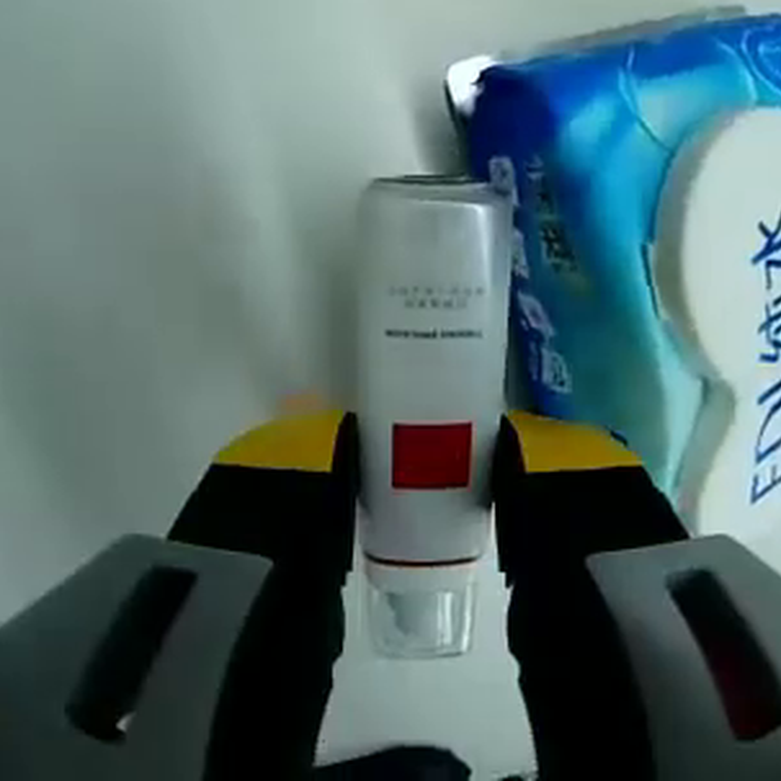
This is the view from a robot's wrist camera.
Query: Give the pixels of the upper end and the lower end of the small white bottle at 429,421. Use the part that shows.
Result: 440,178 and 413,657
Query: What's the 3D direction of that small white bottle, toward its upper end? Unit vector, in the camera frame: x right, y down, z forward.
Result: x=0.03, y=-0.94, z=-0.34
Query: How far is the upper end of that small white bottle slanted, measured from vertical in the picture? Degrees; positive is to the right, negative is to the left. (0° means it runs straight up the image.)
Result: 3
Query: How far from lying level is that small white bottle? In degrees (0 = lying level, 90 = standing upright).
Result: 4°
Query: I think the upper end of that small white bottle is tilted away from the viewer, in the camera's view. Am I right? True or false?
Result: false
